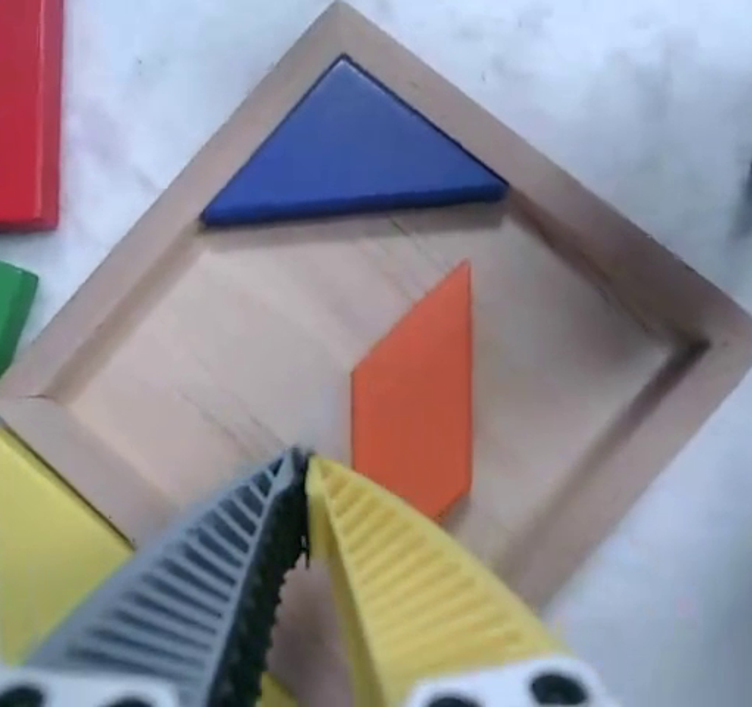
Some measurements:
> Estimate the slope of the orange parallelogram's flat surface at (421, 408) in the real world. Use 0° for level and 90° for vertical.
1 deg
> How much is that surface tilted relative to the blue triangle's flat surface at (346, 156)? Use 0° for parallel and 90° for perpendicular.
0 deg
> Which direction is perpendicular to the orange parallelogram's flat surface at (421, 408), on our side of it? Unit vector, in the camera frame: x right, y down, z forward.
[-0.04, -0.10, -0.99]
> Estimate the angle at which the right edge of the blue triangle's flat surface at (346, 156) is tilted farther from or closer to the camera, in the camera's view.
Closer to the camera by 5 deg
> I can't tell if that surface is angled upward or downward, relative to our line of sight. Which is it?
Upward
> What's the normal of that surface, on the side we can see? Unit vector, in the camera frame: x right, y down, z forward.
[-0.04, -0.10, -0.99]
